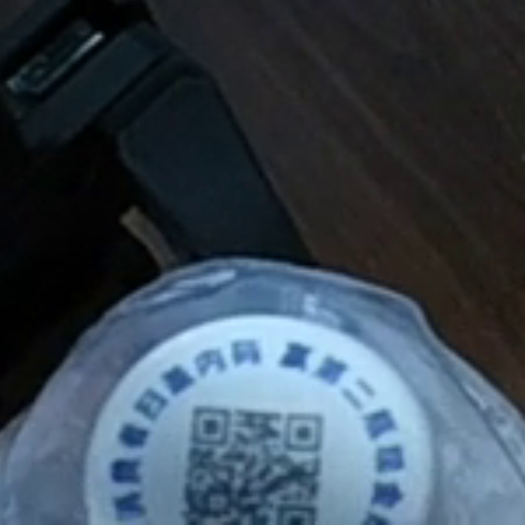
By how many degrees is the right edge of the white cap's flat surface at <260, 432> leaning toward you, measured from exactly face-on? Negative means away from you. 7
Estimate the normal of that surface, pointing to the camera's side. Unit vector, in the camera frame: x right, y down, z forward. [-0.12, -0.17, -0.98]
